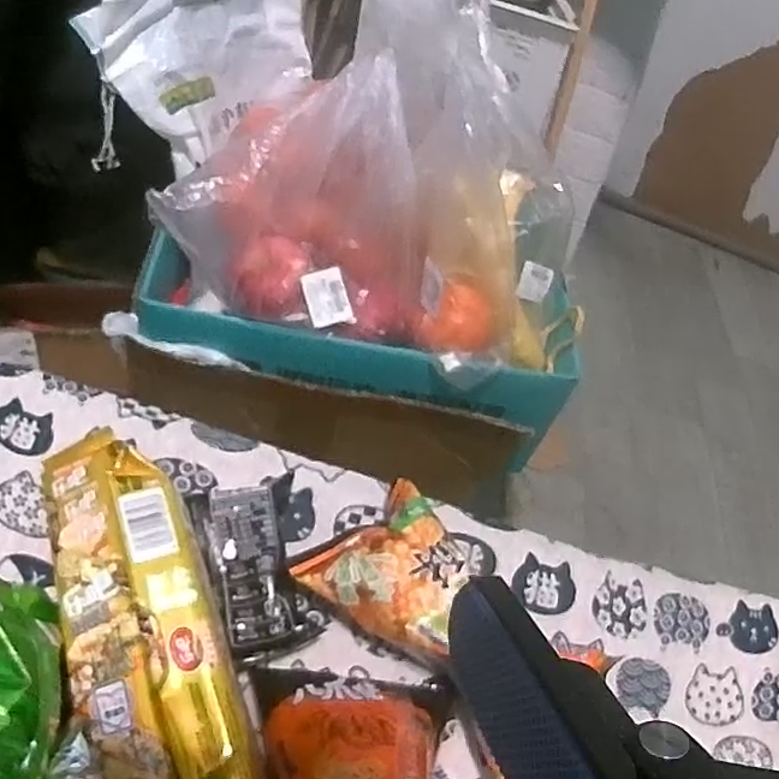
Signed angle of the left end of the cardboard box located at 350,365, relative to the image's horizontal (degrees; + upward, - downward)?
13
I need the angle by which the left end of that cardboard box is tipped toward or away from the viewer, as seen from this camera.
Toward the viewer by 9°
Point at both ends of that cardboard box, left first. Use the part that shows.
129,315 and 568,418
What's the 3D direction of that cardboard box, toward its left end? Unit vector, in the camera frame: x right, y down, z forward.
(-0.95, -0.22, -0.21)
